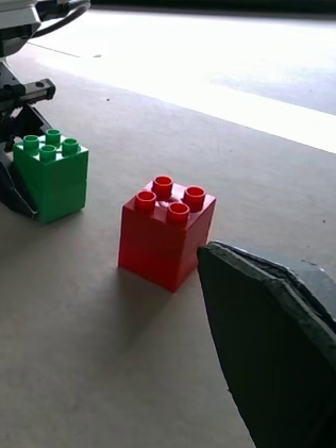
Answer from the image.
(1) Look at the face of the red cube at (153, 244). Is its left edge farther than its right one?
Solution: Yes
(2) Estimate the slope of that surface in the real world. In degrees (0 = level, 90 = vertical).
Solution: 78 degrees
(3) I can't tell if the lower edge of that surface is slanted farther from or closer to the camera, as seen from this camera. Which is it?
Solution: Farther from the camera
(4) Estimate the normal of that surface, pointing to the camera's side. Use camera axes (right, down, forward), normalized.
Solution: x=-0.43, y=0.34, z=-0.84
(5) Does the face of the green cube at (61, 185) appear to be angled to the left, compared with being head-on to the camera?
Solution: No
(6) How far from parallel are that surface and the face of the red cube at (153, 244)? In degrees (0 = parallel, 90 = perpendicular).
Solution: 66 degrees
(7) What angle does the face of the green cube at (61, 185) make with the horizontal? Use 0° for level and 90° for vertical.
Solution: 87 degrees
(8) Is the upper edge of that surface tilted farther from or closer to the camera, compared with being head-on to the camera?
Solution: Closer to the camera
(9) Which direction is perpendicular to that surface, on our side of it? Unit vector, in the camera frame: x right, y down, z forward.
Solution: x=0.62, y=0.51, z=-0.60
